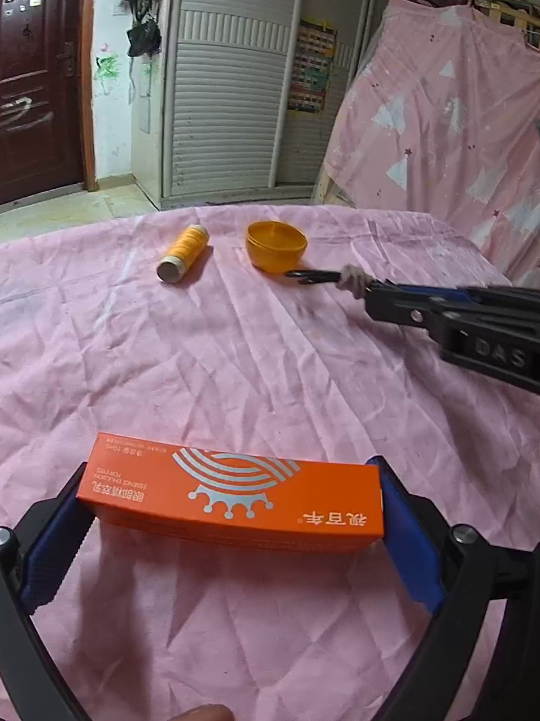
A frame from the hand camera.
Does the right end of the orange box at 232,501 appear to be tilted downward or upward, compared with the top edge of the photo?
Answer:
downward
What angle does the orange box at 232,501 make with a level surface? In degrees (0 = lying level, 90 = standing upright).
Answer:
3°
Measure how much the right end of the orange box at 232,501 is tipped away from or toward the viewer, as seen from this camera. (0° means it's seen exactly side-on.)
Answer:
0°
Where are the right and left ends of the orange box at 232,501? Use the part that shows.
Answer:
385,514 and 82,471
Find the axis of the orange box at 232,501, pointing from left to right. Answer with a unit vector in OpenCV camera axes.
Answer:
x=0.99, y=0.14, z=0.05
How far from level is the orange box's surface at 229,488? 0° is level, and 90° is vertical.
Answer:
4°
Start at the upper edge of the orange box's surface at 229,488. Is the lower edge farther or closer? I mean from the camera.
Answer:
closer
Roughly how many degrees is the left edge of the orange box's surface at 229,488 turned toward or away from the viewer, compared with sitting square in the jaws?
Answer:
toward the viewer by 2°
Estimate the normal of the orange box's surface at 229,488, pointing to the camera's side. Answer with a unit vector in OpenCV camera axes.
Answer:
x=0.13, y=-0.69, z=-0.72
